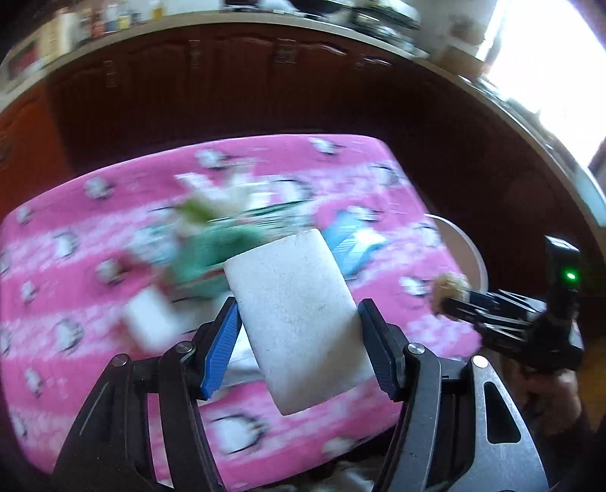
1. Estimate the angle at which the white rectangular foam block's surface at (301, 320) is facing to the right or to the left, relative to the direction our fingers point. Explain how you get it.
Normal (right, down, forward): x=-0.02, y=-0.37, z=-0.93
Fingers: x=-0.02, y=-0.26, z=0.97
Result: to the left by 3 deg
